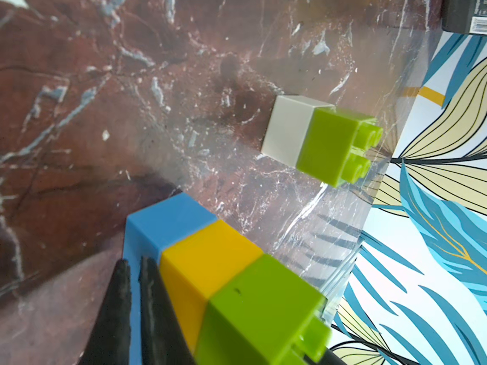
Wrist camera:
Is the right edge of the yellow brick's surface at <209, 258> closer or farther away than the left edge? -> farther away
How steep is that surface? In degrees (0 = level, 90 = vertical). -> 83 degrees
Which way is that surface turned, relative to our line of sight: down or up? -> up
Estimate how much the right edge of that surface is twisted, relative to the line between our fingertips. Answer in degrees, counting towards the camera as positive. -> -10
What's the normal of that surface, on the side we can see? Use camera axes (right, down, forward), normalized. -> [0.33, -0.79, -0.51]
